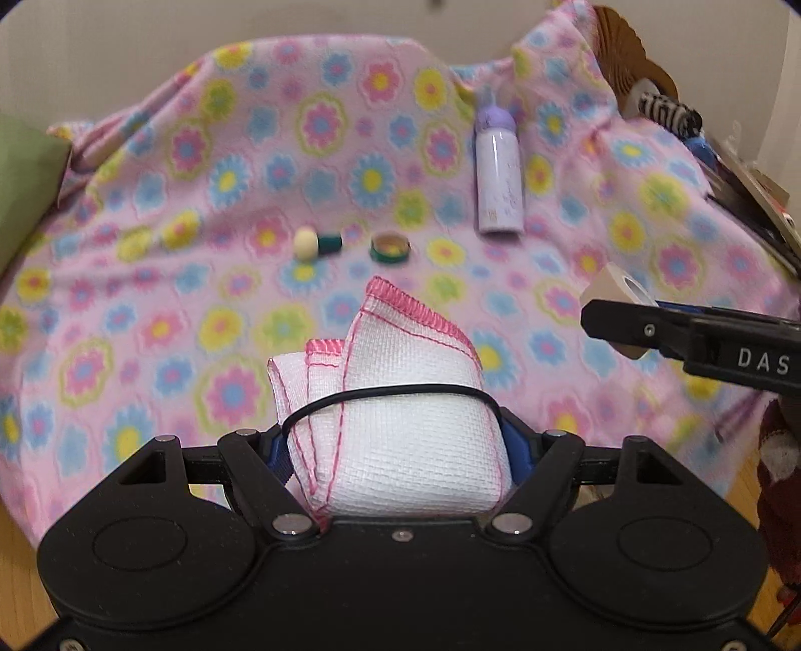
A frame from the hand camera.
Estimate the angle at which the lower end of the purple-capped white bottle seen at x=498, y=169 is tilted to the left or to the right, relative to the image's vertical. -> Right by 5 degrees.
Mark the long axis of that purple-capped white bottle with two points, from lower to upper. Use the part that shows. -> x=502, y=233 and x=492, y=104
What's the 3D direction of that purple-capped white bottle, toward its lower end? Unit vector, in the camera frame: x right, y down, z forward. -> x=0.01, y=1.00, z=0.05
